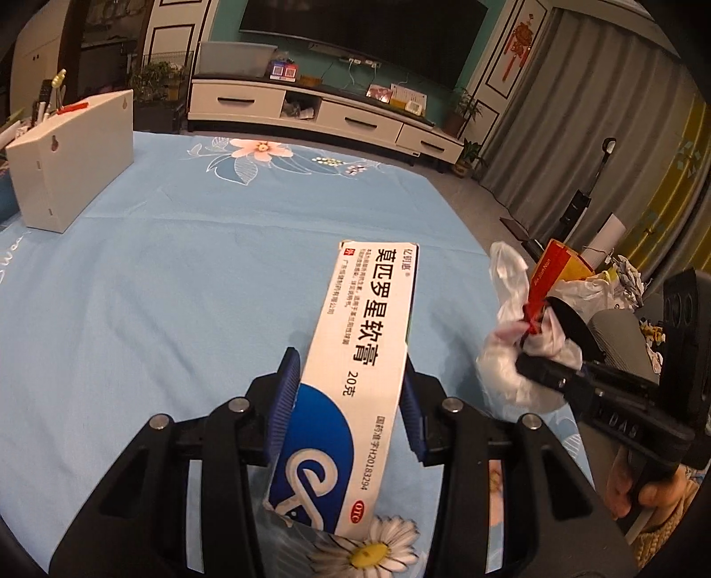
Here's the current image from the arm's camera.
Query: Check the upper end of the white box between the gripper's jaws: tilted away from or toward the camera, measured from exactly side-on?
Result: away
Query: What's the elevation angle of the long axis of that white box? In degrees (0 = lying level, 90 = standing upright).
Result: 12 deg
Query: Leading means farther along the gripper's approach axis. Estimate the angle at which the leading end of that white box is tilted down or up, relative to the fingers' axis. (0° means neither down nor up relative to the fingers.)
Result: 41 deg up
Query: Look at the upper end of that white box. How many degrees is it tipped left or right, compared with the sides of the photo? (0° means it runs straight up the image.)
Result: 13 deg right
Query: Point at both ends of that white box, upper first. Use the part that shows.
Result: (382, 237) and (314, 531)
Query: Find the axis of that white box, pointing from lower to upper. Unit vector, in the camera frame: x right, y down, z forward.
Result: x=0.20, y=-0.82, z=0.54
